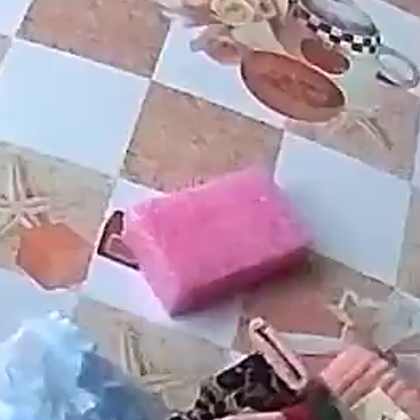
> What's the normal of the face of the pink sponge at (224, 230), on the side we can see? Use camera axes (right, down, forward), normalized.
(0.29, -0.53, -0.80)
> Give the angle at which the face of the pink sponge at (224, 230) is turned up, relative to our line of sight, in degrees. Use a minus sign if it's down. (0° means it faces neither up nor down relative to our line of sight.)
33
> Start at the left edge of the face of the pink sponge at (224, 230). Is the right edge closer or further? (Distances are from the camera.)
further
